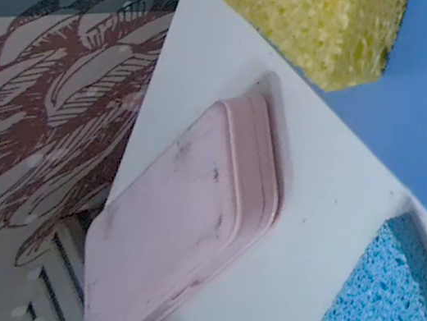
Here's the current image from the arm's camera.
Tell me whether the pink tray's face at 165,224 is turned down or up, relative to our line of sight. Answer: down
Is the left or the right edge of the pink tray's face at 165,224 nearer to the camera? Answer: right
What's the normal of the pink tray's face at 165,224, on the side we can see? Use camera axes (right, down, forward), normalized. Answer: (-0.91, 0.09, -0.41)
